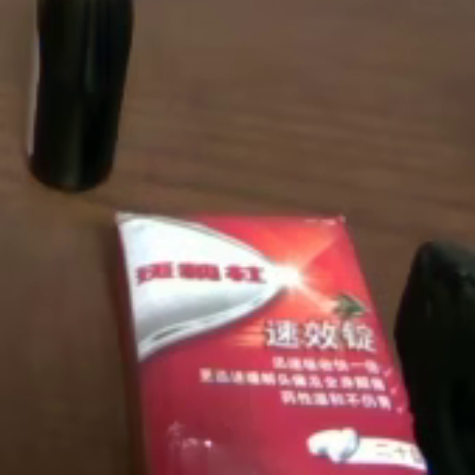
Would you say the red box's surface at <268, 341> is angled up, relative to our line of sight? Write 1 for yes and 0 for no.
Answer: 1
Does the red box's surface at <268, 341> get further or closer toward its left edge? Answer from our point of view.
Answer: closer
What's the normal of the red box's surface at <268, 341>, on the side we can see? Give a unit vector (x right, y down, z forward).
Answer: (0.17, -0.68, -0.71)
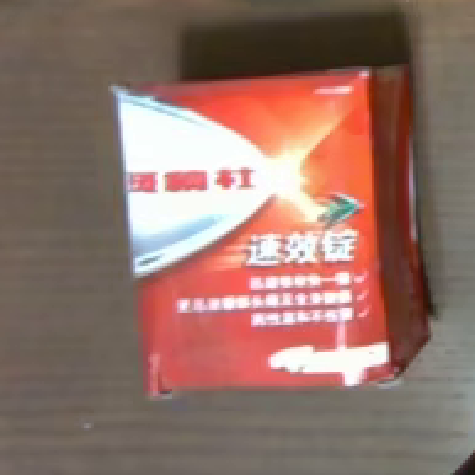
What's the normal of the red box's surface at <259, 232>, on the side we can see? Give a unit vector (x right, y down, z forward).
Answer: (-0.47, 0.23, -0.85)
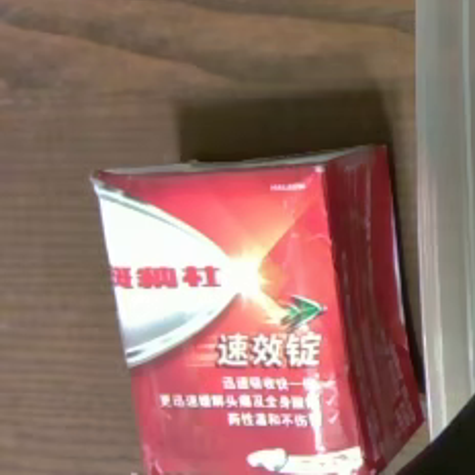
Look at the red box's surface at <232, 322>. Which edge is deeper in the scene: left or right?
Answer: left
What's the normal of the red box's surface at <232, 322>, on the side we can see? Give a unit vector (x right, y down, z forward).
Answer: (-0.63, 0.27, -0.73)
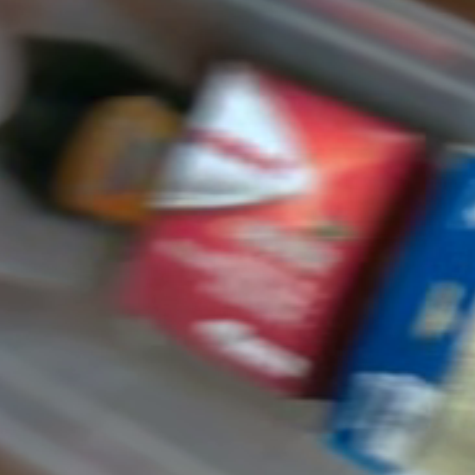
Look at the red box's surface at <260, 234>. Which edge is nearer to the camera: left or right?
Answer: right
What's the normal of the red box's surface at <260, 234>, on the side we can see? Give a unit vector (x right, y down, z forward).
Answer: (-0.50, -0.23, -0.83)
